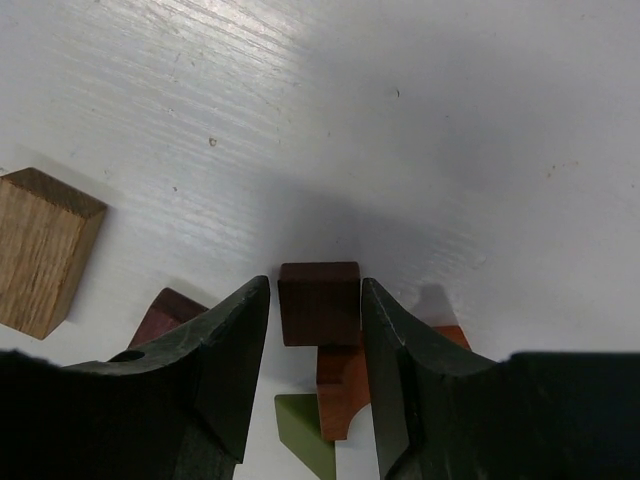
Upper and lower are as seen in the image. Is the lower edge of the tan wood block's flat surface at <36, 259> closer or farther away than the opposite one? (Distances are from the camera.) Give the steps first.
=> Normal (right, down, forward): (-0.01, 0.40, -0.92)
Result: farther away
